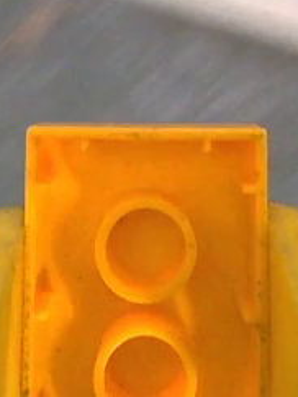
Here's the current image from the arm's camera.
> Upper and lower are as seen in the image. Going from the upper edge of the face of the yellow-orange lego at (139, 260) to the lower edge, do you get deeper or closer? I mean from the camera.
Deeper.
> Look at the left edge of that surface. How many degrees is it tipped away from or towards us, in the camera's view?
Away by 1°.
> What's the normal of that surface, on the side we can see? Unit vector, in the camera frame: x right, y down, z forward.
[0.00, 0.15, -0.99]
